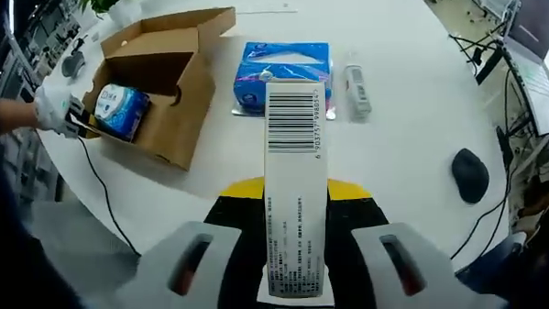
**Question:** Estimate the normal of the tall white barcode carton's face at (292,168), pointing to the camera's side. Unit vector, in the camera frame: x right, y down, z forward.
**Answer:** [-0.06, 0.00, -1.00]

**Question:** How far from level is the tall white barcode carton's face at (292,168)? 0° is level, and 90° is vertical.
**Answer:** 18°.

